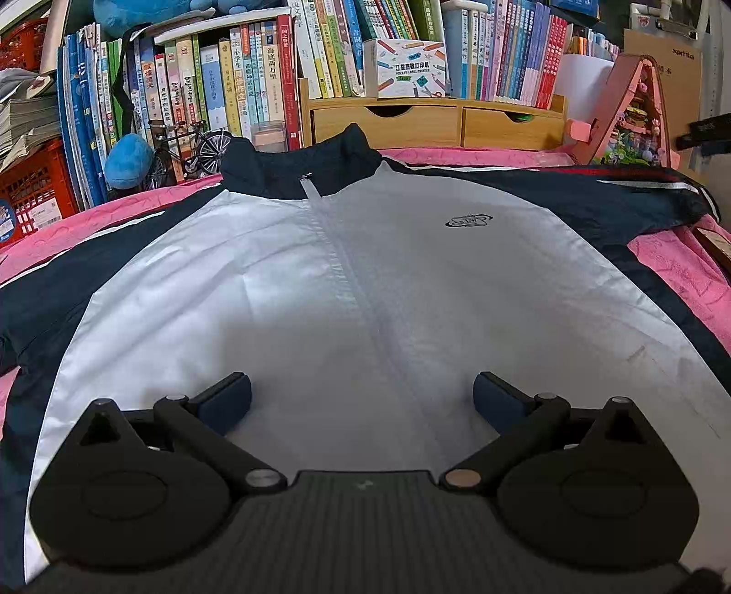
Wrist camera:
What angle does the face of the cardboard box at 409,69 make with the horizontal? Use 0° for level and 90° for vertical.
87°.

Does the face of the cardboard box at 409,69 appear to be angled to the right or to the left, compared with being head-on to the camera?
To the right.

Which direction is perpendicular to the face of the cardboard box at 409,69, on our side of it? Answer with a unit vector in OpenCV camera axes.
[0.35, 0.54, -0.77]

